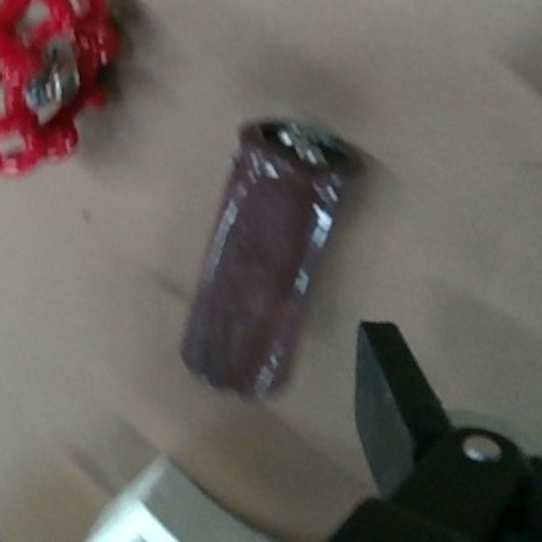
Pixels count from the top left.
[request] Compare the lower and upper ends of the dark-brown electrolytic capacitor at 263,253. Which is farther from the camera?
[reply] the lower end
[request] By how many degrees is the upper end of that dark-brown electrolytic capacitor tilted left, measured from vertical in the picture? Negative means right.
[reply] -18
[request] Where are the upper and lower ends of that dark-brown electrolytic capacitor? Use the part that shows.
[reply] 304,124 and 219,389
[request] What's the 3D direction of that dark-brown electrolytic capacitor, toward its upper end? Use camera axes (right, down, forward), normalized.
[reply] x=0.30, y=-0.86, z=-0.41
